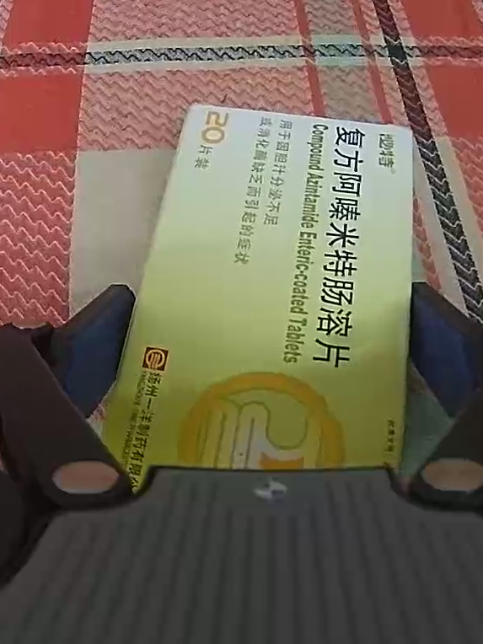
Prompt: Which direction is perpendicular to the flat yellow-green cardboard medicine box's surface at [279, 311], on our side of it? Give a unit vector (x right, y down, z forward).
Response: x=0.01, y=-0.34, z=-0.94

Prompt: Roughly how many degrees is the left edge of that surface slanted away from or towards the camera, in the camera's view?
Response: towards the camera by 4°

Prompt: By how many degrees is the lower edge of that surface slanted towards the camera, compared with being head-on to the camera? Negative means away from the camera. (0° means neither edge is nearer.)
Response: 21

